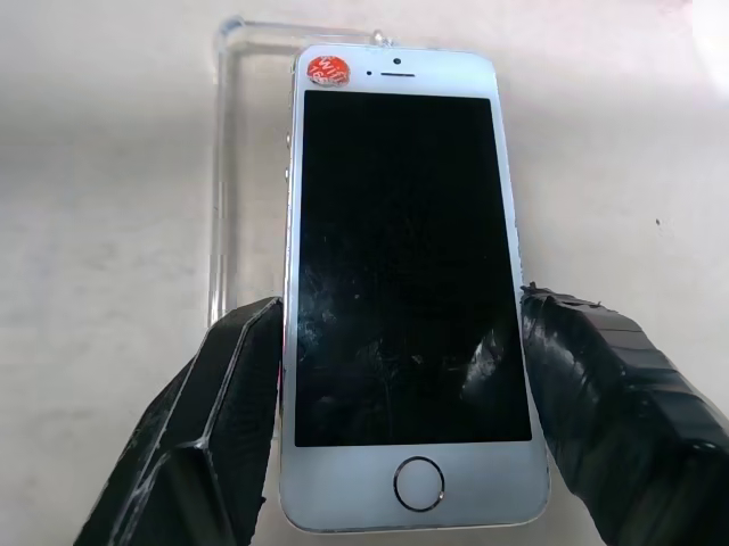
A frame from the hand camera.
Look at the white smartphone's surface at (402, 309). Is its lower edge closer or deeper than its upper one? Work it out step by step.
Normal (right, down, forward): (0.10, -0.33, -0.94)
Result: closer
